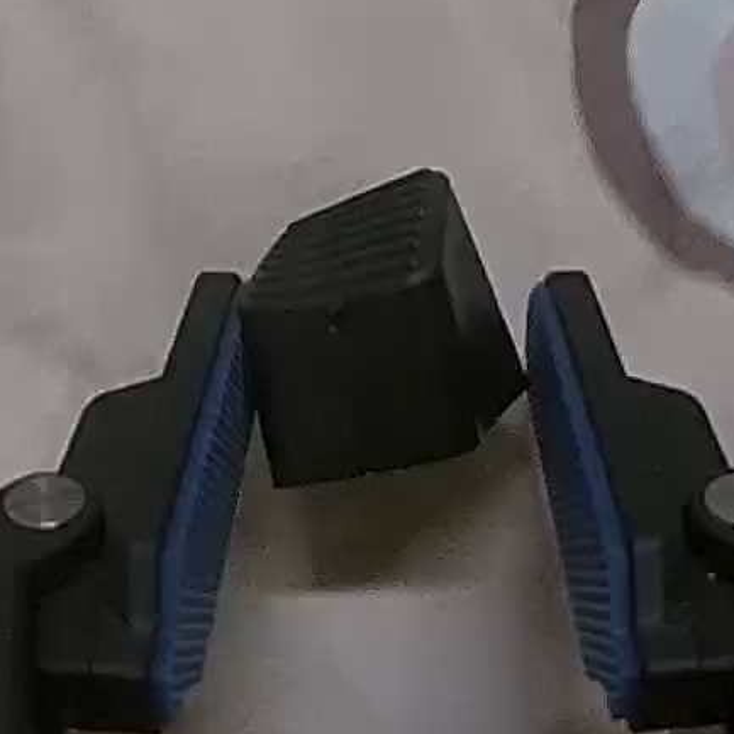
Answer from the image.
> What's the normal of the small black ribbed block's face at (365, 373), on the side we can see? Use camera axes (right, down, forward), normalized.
x=-0.09, y=0.41, z=-0.91
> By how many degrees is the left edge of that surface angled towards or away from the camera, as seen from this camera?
away by 6°
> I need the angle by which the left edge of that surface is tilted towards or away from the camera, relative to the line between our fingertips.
away by 5°
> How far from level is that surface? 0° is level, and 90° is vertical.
41°
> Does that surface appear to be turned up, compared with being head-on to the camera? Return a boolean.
false
